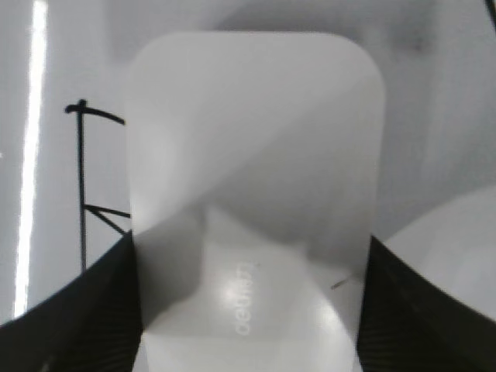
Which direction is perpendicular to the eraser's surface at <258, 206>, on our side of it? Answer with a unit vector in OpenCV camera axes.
(-0.09, 0.27, -0.96)
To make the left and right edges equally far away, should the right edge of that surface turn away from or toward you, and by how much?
Turn it away from me by 4 deg
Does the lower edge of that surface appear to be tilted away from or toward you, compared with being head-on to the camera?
Away from me
